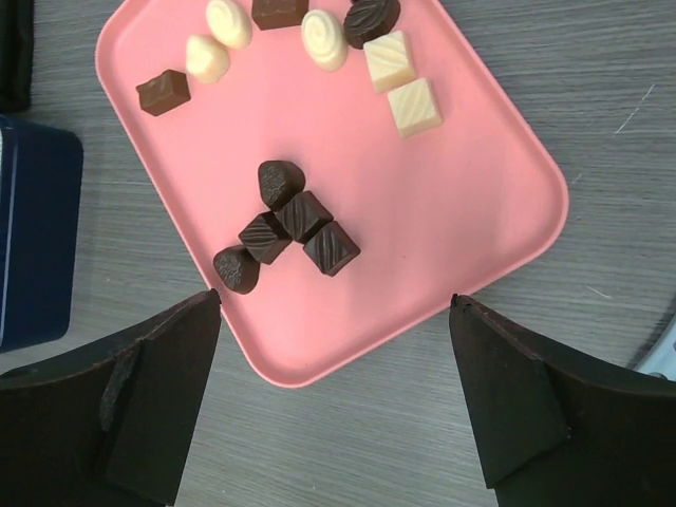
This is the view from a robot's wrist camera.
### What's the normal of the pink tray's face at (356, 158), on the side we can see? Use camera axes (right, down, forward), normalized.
[-0.34, 0.05, -0.94]

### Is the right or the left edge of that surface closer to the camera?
right

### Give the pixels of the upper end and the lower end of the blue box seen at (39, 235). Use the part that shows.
(38, 121) and (40, 347)

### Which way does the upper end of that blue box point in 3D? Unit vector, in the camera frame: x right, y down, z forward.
[0.12, -0.98, -0.18]

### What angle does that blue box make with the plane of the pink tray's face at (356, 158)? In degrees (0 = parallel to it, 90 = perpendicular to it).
5 degrees

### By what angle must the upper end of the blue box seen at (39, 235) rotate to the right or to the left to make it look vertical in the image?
0 degrees

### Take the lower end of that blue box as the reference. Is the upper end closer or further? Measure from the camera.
closer

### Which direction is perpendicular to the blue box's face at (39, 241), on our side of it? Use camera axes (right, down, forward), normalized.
[0.93, 0.18, -0.32]

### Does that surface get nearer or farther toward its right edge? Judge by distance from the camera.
farther

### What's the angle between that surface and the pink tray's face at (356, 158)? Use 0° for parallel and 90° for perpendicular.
89 degrees

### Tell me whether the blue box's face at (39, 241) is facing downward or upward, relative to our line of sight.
down

